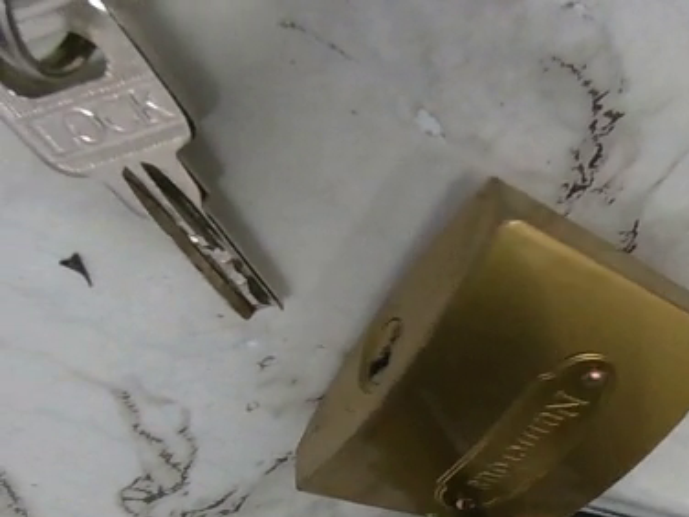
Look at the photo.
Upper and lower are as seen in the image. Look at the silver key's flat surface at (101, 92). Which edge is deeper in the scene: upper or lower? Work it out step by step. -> Normal (right, down, forward): x=-0.02, y=0.57, z=-0.82
Result: The lower edge.
